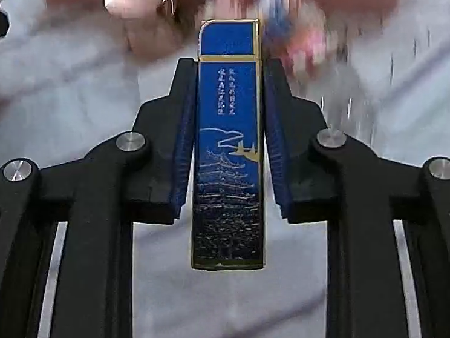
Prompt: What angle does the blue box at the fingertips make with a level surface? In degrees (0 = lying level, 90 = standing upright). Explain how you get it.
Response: Ends: upper [232, 20]; lower [225, 270]
Axis, lower to upper (right, down, forward): (0.03, -1.00, 0.09)
Up: (-0.17, -0.30, -0.94)
Result: 13 degrees

